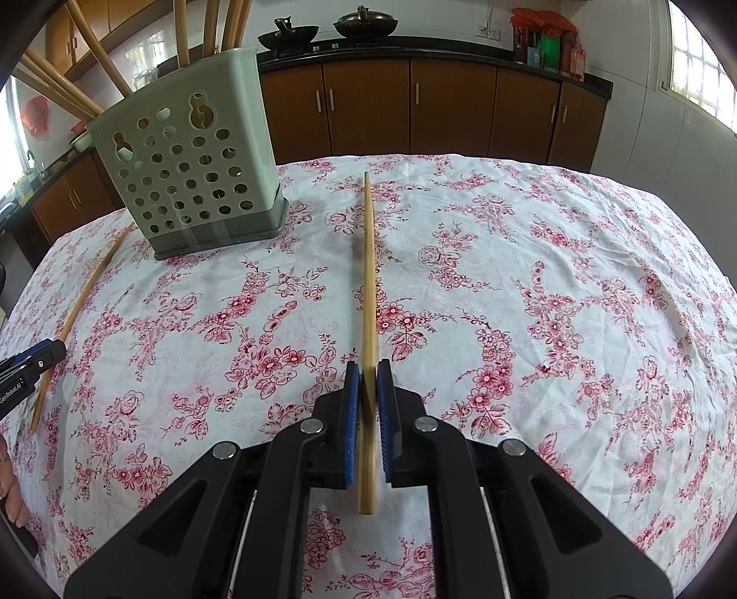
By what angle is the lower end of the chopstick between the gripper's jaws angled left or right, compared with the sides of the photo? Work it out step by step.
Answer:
Ends: lower [367, 514]; upper [369, 172]
Result: 0°.
